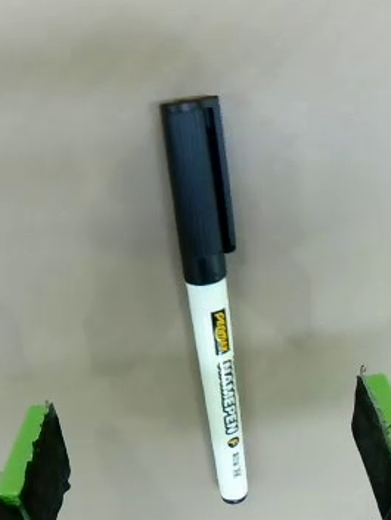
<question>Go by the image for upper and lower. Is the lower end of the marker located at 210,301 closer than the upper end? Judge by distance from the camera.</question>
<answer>No</answer>
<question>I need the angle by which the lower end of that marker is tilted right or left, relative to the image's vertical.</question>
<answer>6 degrees right</answer>
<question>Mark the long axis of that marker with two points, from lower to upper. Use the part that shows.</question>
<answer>230,503 and 186,98</answer>
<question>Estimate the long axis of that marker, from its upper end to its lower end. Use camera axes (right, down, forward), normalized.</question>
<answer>x=0.11, y=0.93, z=0.36</answer>
